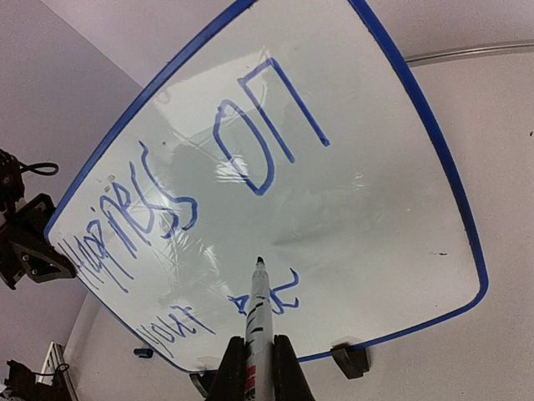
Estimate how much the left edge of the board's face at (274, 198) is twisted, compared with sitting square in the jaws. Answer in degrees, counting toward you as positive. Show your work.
Normal (right, down, forward): [-0.21, 0.48, -0.85]
Line between the fingertips: [1.00, -0.01, 0.02]
Result: -14
